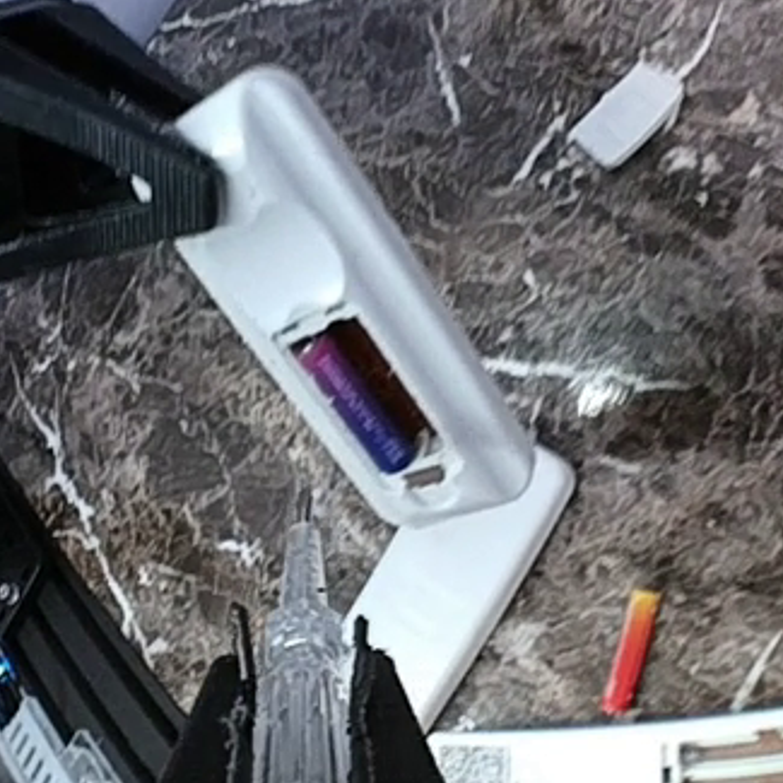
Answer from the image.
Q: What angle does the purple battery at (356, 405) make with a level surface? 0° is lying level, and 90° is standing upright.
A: 57°
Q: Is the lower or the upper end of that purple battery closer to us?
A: Upper
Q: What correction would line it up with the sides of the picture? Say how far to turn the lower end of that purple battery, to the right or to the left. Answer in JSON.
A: {"turn": "left", "degrees": 36}
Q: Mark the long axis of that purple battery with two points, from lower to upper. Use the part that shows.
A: (403, 470) and (309, 340)
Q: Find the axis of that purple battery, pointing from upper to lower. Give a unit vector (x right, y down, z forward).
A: [0.52, 0.74, 0.42]
